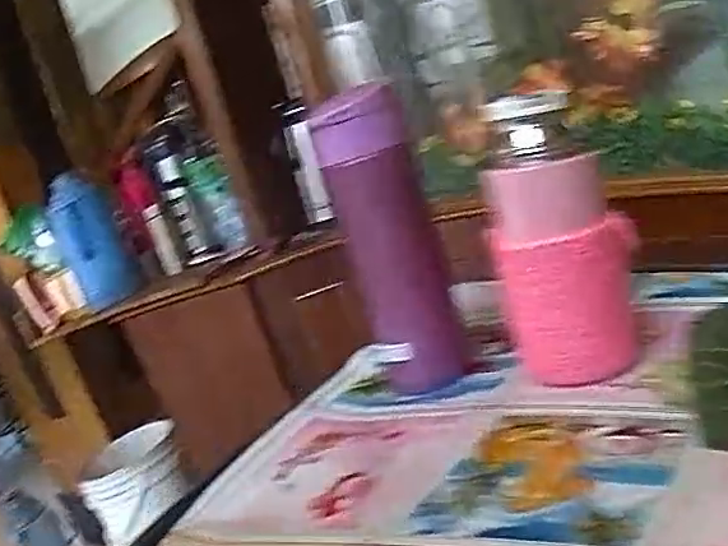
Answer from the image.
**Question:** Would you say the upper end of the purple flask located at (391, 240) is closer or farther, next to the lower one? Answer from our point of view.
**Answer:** Closer

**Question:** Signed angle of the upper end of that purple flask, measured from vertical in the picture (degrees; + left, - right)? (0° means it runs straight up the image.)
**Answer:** 19

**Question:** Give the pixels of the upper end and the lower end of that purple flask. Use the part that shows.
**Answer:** (339, 92) and (443, 390)

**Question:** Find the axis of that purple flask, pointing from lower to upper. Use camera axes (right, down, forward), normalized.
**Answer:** x=-0.34, y=-0.92, z=-0.18

